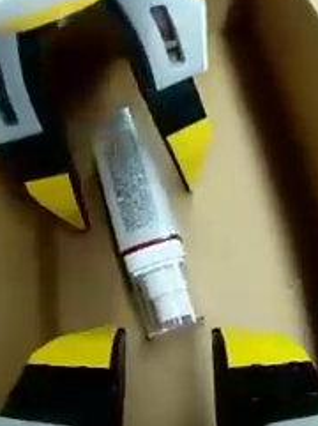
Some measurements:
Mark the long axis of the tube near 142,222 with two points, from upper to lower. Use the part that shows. 112,111 and 175,331
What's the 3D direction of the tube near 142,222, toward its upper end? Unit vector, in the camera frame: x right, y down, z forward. (-0.27, -0.91, 0.32)
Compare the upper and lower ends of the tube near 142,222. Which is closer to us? Lower.
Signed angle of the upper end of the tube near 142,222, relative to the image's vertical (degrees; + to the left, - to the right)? 16
